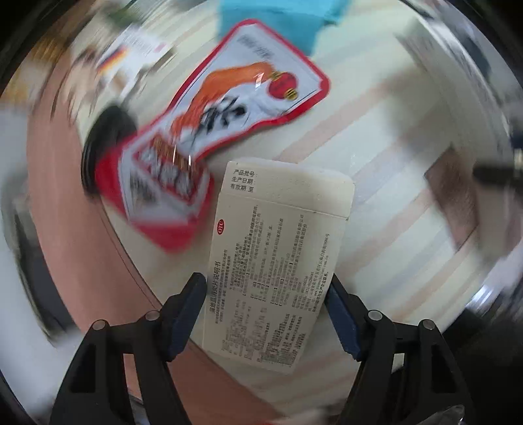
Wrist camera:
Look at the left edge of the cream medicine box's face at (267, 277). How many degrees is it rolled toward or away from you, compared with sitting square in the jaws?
away by 11 deg

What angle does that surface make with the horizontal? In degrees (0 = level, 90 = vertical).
1 deg

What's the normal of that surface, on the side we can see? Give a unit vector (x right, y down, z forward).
x=-0.18, y=0.01, z=-0.98

